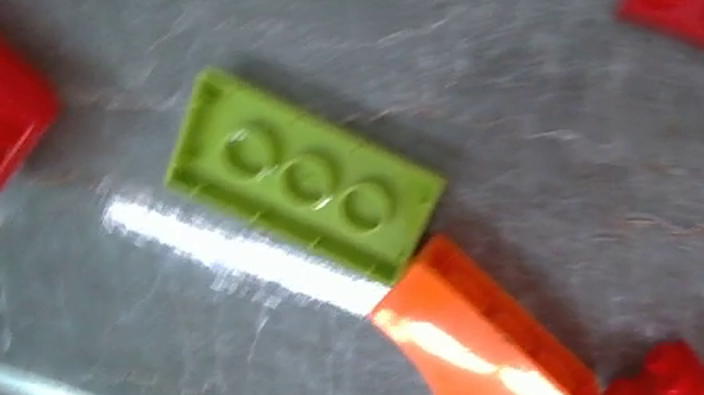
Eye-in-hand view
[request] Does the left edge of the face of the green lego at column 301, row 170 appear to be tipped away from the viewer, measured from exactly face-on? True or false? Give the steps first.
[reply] Normal (right, down, forward): [-0.29, 0.21, -0.93]
Result: True
